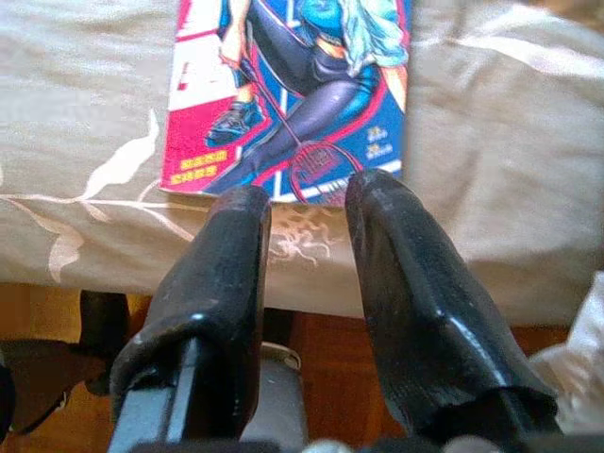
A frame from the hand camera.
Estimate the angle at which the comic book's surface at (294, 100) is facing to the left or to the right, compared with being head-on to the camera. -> to the left by 4°
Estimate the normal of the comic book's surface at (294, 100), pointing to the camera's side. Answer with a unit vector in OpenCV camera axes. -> [-0.05, -0.02, -1.00]
